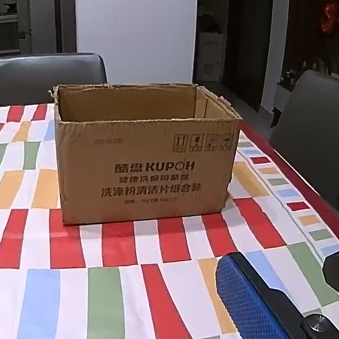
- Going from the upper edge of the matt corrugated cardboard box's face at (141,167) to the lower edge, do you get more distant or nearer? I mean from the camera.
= More distant
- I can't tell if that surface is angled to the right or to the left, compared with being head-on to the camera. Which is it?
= Right
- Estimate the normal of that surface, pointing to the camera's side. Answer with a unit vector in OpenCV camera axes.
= [0.28, 0.53, -0.80]
